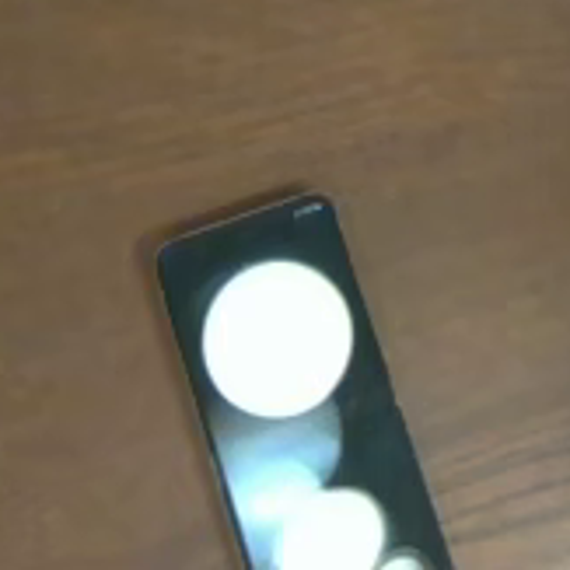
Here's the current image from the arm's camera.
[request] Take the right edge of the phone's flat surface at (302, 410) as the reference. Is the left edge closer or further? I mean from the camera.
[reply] closer
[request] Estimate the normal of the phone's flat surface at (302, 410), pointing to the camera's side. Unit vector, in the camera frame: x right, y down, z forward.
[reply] [0.18, -0.06, -0.98]
